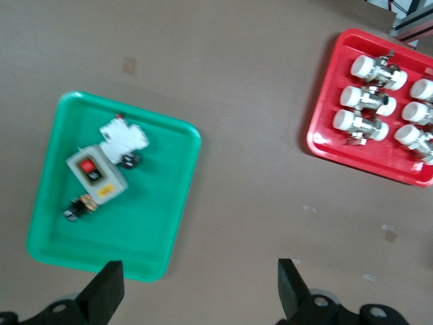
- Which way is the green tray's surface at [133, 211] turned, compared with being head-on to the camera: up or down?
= Down
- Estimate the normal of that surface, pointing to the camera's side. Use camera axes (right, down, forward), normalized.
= [0.13, 0.13, -0.98]
